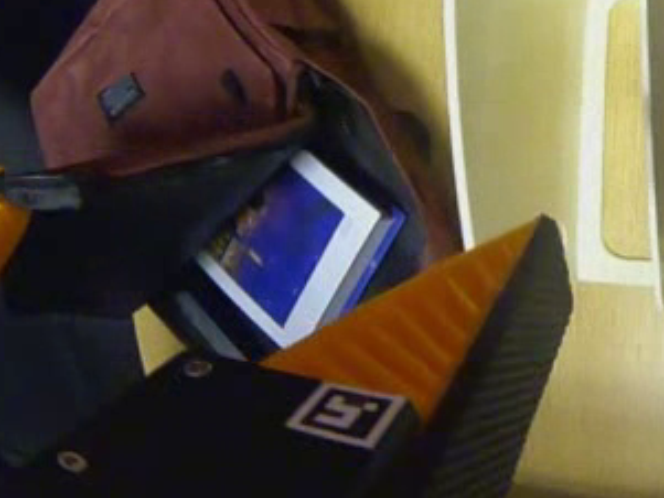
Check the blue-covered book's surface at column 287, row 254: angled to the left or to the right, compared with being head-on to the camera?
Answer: left
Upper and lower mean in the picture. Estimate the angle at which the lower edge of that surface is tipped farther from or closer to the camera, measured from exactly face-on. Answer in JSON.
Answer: {"direction": "farther", "degrees": 9}
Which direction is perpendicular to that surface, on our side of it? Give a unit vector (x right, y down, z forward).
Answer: [-0.64, 0.12, -0.76]
